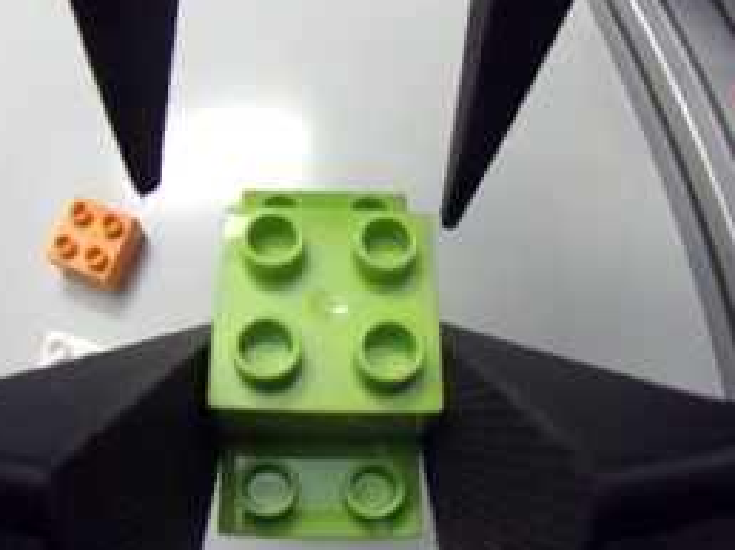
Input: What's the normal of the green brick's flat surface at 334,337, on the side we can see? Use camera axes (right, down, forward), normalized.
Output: [0.07, -0.41, -0.91]
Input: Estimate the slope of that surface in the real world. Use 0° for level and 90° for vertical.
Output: 5°.
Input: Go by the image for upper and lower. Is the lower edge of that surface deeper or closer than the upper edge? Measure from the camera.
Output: Closer.
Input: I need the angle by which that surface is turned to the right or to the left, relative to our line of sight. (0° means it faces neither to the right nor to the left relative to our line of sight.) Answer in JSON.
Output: {"direction": "right", "degrees": 1}
